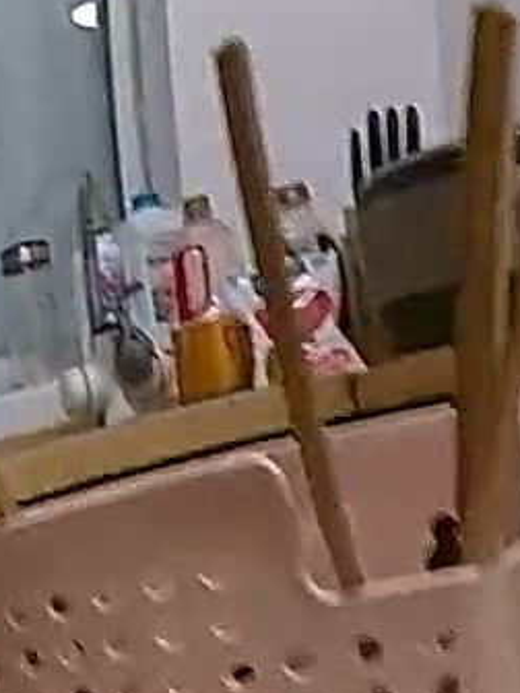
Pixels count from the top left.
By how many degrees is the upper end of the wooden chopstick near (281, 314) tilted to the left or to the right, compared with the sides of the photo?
Left by 12°.

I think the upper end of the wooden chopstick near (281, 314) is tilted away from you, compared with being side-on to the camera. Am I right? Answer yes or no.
No.

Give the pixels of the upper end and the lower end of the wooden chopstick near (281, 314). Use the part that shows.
(229, 37) and (349, 592)

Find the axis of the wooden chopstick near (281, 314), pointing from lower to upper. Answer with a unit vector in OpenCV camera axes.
(-0.25, -0.90, -0.37)

